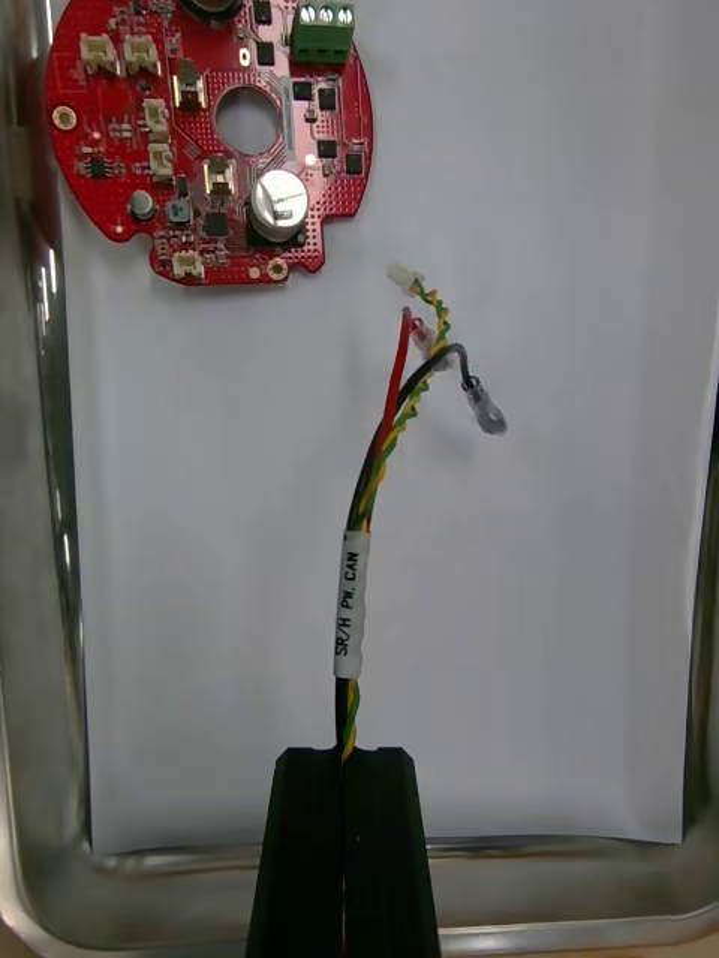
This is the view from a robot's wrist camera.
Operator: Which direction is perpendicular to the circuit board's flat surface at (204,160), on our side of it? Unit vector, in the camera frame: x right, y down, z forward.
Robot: (0.20, 0.14, -0.97)
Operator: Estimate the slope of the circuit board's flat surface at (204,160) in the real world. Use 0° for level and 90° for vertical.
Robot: 8°
